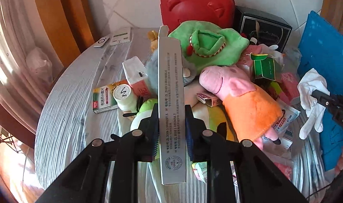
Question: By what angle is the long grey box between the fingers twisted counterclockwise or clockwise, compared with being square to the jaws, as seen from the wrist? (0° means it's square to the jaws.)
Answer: CCW by 2 degrees

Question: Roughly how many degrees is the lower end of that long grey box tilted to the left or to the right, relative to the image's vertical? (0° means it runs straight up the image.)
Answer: right by 2 degrees

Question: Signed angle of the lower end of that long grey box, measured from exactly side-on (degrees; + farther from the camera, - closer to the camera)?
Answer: -11

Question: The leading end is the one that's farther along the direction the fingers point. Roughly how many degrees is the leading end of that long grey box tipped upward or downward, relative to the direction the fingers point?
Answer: up by 54 degrees

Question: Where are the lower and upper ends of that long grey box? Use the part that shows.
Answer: (x=174, y=184) and (x=168, y=25)

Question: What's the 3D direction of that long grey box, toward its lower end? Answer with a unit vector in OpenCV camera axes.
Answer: [0.03, 0.99, -0.16]

